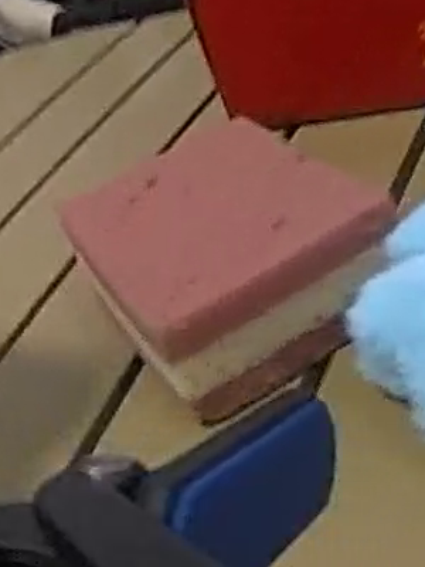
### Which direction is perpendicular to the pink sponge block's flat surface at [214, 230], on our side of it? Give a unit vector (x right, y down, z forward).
(-0.37, -0.79, -0.49)

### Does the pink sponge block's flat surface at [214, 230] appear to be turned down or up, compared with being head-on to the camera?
Up.

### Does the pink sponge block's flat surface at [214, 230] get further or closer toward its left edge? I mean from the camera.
Further.

